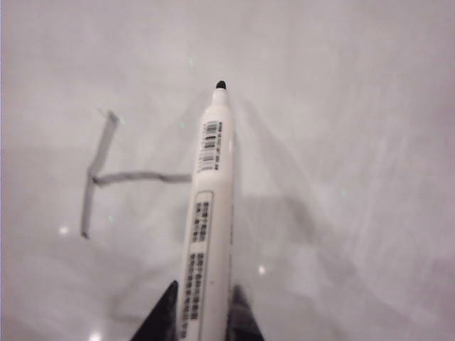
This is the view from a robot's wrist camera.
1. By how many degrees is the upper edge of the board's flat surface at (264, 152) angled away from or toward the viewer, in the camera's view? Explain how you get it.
Normal (right, down, forward): [-0.25, 0.31, -0.92]
Result: 15 degrees toward the viewer.
